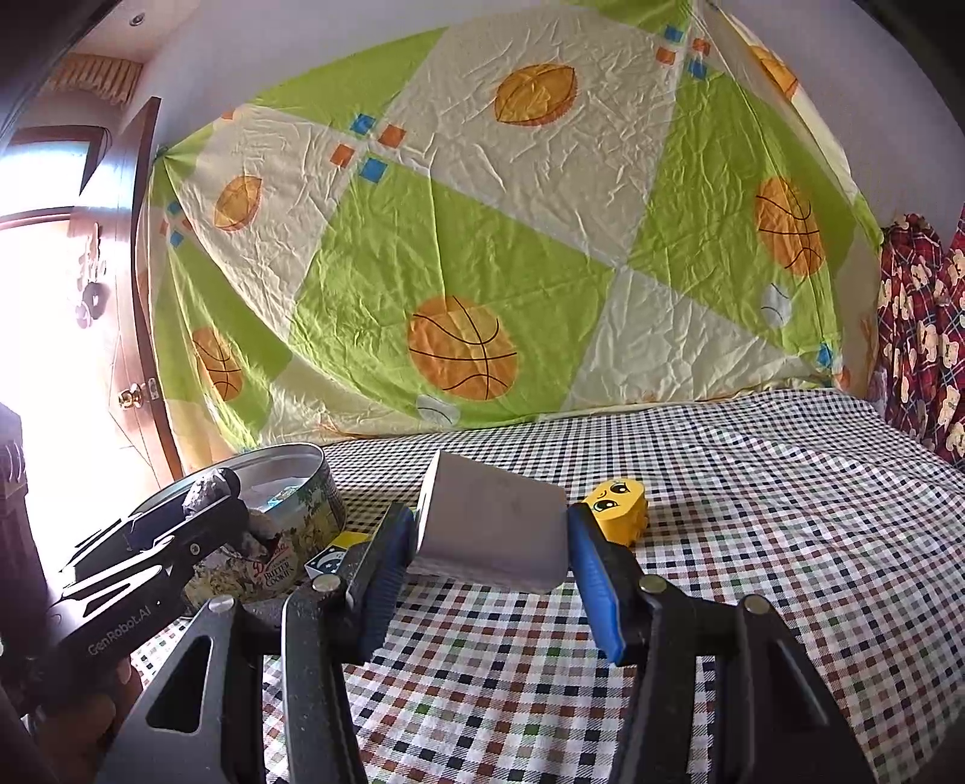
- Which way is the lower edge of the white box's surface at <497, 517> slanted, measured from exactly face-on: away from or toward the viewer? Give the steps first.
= Normal (right, down, forward): [0.32, -0.57, -0.76]
Result: toward
